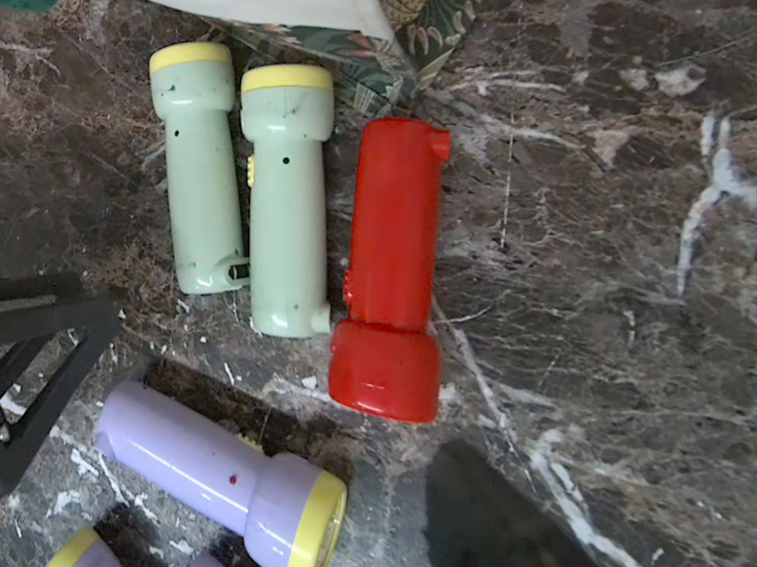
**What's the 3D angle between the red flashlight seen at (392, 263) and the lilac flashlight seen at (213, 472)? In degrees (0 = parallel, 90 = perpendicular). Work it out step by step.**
Ends: upper (400, 118); lower (384, 417)
Axis, lower to upper (right, down, forward): [0.10, -0.99, 0.05]
Other ends: right (336, 545); left (103, 407)
Other axis, left to right: [0.94, 0.27, -0.21]
Result: 79 degrees

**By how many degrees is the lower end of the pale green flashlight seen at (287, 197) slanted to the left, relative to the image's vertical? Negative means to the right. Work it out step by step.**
Ends: lower (289, 336); upper (286, 64)
Result: -1

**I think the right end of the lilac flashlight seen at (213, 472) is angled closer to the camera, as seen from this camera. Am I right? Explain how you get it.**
Ends: right (336, 545); left (103, 407)
Axis, left to right (right, down, forward): [0.94, 0.27, -0.21]
Result: yes

